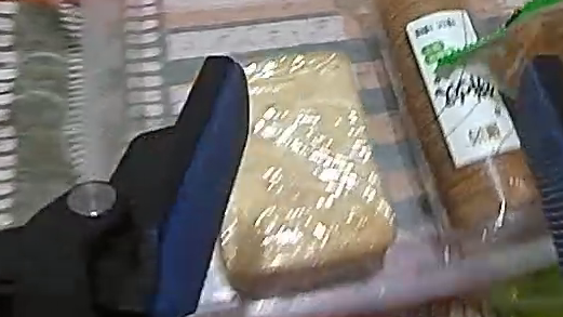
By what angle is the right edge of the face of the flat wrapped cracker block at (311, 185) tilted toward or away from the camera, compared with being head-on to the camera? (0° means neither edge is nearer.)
2 deg away from the camera
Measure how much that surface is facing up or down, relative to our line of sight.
17 deg up
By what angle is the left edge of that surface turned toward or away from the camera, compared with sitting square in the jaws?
7 deg toward the camera
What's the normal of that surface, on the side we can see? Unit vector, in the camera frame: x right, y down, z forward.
[0.00, -0.33, -0.94]
